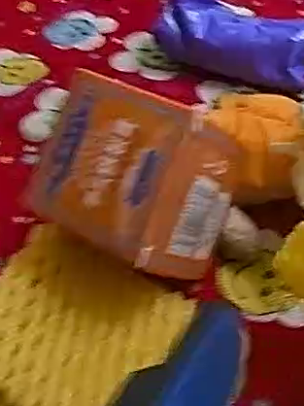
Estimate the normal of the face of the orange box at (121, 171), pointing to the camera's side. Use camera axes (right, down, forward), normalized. [-0.45, -0.19, -0.87]
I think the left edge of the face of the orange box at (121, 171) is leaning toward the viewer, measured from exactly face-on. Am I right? nope
